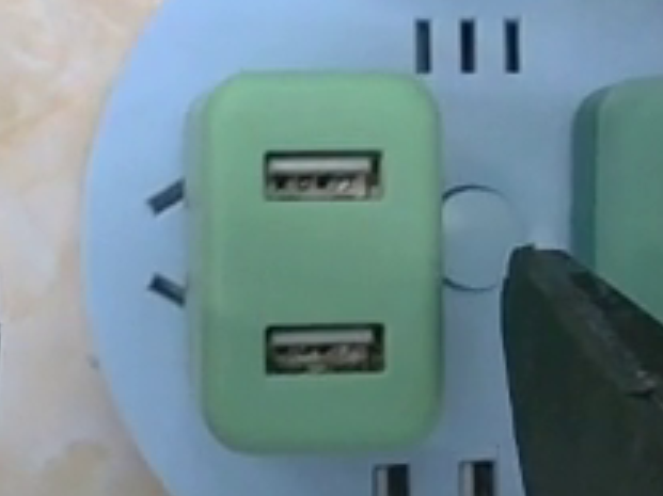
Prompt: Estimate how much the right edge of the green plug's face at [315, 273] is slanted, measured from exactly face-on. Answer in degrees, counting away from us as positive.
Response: 6

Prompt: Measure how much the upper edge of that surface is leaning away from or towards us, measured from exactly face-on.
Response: towards by 4 deg

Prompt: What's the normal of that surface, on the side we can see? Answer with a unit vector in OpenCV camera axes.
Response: x=0.12, y=0.05, z=-0.99

